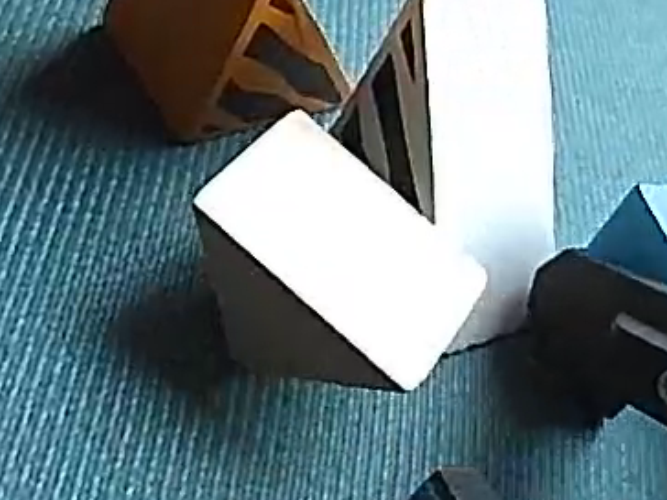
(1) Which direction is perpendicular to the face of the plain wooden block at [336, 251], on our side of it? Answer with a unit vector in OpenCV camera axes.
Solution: (0.37, -0.45, -0.81)
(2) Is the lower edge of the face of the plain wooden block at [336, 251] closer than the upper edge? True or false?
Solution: True
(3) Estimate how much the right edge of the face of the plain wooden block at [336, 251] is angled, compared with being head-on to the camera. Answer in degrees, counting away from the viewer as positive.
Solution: 24
